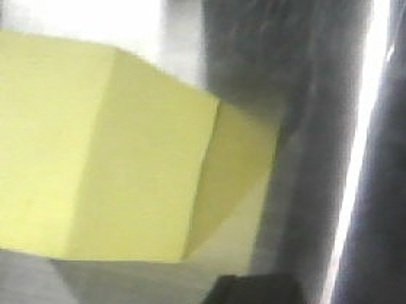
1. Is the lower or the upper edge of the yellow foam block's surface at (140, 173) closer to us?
upper
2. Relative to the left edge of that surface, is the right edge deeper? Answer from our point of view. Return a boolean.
true
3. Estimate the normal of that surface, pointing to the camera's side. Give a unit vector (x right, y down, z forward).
[0.85, 0.16, -0.50]
